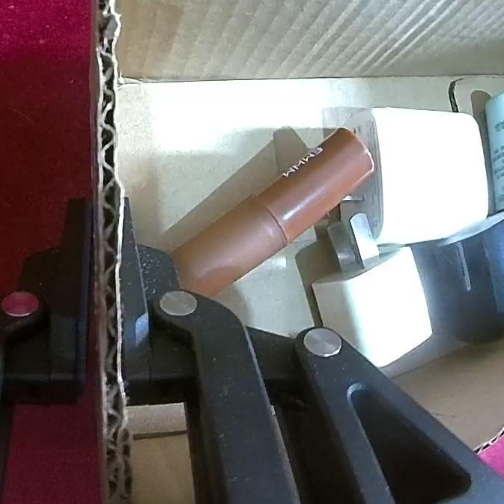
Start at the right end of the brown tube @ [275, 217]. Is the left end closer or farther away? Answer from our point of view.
closer

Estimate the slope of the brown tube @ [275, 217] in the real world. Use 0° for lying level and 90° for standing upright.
13°

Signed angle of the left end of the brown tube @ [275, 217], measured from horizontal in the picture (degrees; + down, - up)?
37

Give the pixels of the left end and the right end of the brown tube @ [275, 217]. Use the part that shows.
[180, 283] and [363, 145]

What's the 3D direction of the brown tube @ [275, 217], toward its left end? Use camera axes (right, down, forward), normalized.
(-0.81, 0.58, -0.08)

